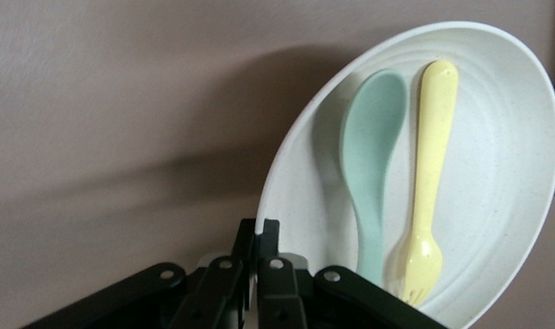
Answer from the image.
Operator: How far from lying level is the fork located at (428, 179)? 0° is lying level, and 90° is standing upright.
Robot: 1°
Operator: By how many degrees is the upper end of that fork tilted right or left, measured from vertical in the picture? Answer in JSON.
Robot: {"direction": "right", "degrees": 6}
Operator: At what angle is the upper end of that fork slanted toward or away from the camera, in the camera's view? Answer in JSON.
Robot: {"direction": "toward", "degrees": 24}
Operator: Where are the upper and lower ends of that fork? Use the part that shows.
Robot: (440, 60) and (415, 306)
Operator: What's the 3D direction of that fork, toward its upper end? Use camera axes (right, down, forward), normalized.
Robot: [-0.01, -0.94, -0.35]
